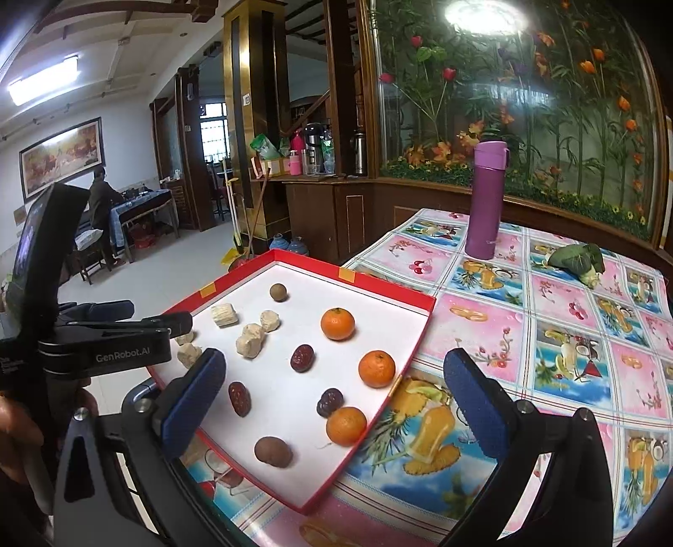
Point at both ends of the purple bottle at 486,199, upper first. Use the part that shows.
489,139 and 478,258
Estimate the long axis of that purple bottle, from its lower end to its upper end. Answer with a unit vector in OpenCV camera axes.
x=-0.08, y=-0.87, z=-0.49
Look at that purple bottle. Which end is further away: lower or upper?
Lower.
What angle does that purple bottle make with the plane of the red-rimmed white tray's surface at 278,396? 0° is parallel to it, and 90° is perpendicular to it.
86 degrees.
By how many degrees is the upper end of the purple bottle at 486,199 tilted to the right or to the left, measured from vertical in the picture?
5 degrees right.
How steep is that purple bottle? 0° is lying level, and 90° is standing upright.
86 degrees.
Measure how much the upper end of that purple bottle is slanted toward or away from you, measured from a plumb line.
0 degrees.
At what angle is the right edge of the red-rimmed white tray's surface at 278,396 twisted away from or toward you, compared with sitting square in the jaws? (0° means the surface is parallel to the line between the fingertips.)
1 degree toward.
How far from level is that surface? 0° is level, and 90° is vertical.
0 degrees.
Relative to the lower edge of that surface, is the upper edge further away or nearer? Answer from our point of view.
Further away.
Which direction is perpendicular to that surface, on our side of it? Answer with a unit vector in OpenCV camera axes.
x=-0.01, y=-0.86, z=-0.51
